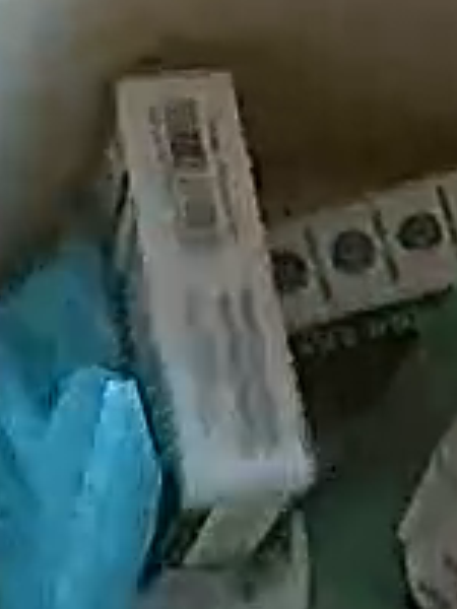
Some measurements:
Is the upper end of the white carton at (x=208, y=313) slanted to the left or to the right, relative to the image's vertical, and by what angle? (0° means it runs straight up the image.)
12° to the left
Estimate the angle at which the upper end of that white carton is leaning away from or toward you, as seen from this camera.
19° away from me
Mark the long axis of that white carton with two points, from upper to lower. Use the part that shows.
(x=155, y=70) and (x=260, y=556)
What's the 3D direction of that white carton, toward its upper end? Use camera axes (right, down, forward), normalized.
[-0.21, -0.92, 0.32]
